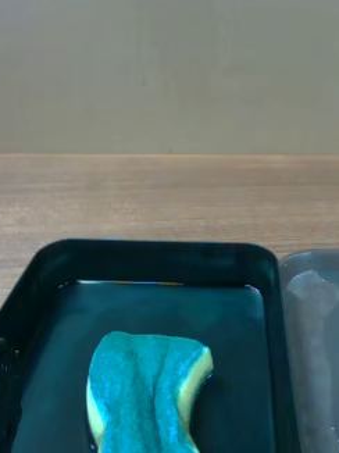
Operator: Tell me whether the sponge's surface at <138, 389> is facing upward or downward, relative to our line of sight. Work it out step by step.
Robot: Normal (right, down, forward): x=-0.04, y=-0.83, z=-0.56
Result: upward
